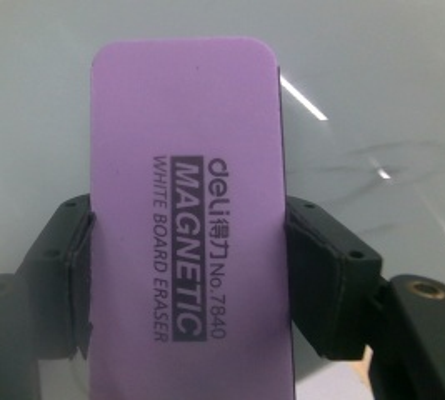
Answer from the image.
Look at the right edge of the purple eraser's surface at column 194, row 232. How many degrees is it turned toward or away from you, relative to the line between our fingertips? Toward by 5 deg
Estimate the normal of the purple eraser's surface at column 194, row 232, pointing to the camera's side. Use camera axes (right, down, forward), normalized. [0.11, -0.06, -0.99]
